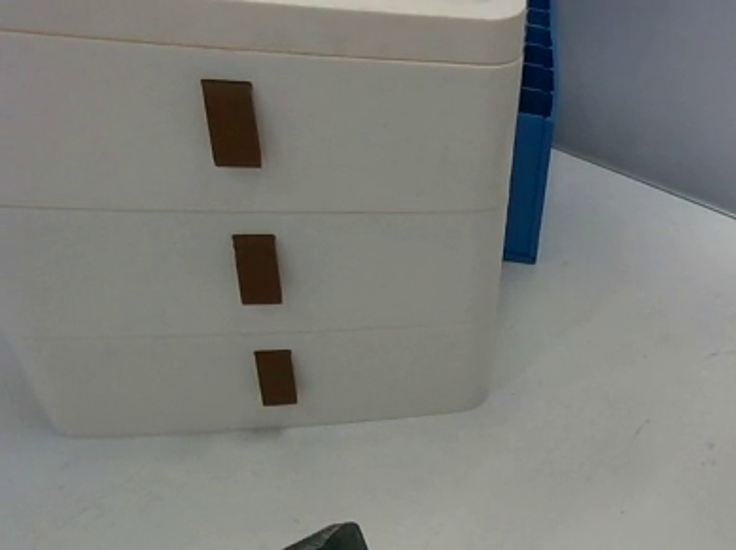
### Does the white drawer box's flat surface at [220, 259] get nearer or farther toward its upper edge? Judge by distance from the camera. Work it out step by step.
Normal (right, down, forward): [0.06, 0.56, -0.83]
Result: nearer

